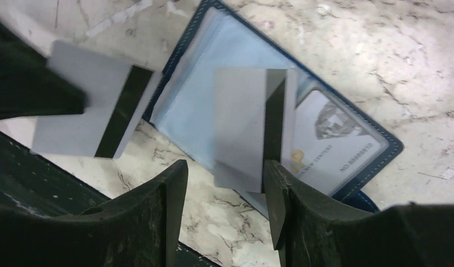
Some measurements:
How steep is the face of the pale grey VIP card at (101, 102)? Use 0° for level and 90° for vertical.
45 degrees
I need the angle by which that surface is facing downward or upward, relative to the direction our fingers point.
5 degrees upward
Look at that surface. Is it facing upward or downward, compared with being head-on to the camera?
downward
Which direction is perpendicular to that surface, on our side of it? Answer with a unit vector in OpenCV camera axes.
[0.33, 0.65, -0.68]
